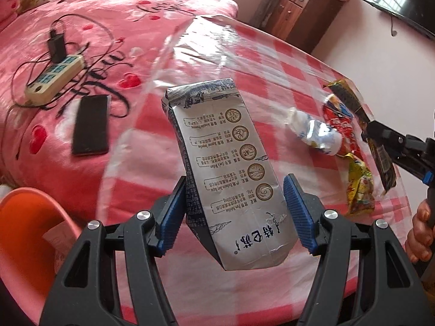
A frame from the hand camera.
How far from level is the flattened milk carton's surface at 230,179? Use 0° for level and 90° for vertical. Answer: 12 degrees
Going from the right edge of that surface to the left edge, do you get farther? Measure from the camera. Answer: No
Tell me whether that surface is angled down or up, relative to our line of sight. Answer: Up
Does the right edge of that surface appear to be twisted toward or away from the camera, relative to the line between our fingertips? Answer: Away from the camera
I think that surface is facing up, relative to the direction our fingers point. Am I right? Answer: Yes
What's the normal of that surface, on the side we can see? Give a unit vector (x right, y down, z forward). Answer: x=0.16, y=-0.29, z=-0.94
